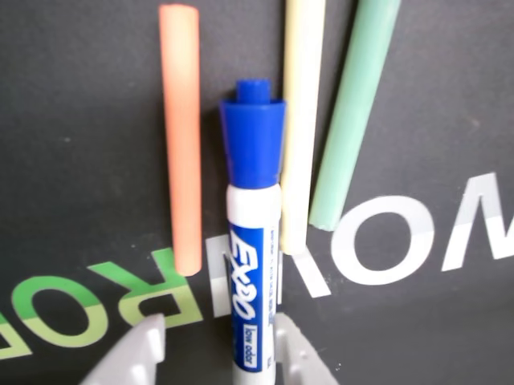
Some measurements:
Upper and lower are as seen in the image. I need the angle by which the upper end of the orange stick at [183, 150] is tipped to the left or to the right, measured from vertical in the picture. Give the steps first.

Ends: upper [177, 4]; lower [189, 275]
Result: 2 degrees left

